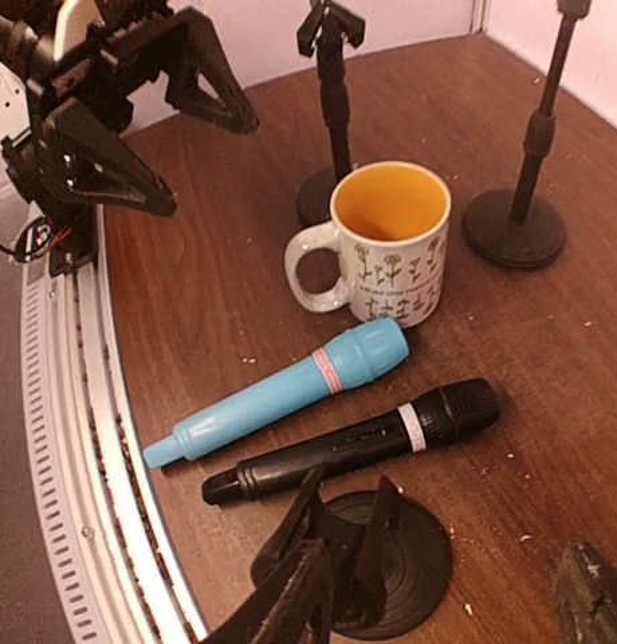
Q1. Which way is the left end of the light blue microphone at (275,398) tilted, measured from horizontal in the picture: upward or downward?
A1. downward

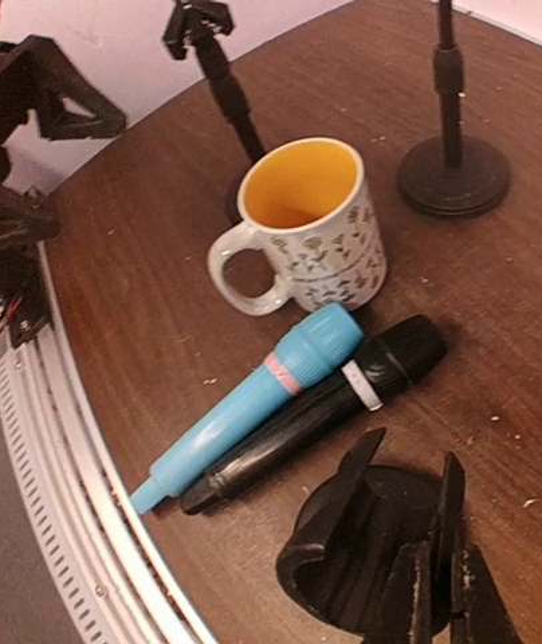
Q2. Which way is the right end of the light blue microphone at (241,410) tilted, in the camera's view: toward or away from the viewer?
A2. toward the viewer

